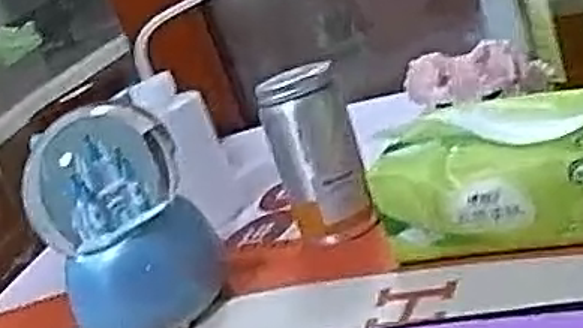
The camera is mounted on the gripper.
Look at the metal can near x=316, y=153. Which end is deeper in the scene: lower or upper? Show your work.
Ends: lower x=340, y=239; upper x=292, y=68
Axis, upper to lower (right, down, forward): [0.30, 0.94, 0.18]
Result: Lower.

